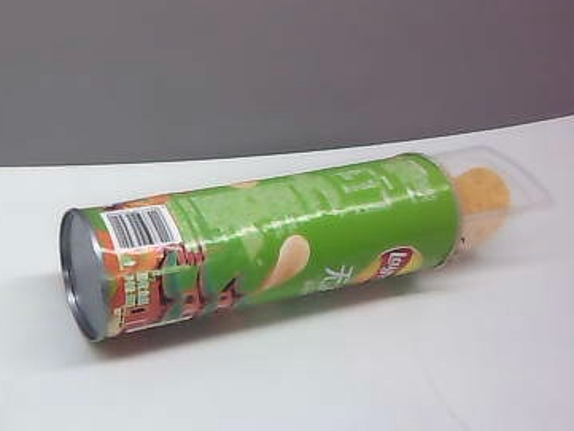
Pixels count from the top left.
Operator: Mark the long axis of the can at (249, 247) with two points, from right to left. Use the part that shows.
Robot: (461, 204) and (64, 285)
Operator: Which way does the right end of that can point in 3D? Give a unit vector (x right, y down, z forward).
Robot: [0.82, -0.16, 0.55]
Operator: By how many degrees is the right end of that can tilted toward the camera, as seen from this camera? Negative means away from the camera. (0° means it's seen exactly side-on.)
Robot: -32
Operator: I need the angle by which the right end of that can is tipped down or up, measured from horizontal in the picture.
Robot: 12 degrees up
